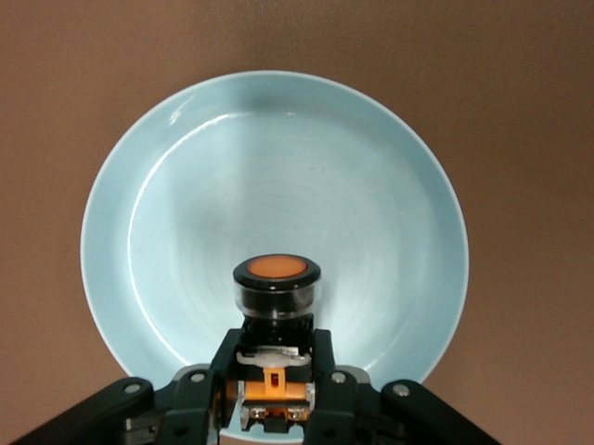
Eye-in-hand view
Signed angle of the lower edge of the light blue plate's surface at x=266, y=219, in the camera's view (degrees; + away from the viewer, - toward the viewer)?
11

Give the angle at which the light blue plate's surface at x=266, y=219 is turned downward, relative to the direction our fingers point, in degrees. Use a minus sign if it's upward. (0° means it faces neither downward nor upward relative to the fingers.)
7

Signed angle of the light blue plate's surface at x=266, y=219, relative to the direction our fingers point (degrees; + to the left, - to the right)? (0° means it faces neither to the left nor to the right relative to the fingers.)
3

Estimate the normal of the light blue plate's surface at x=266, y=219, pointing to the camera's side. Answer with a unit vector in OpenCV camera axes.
(-0.05, 0.20, -0.98)

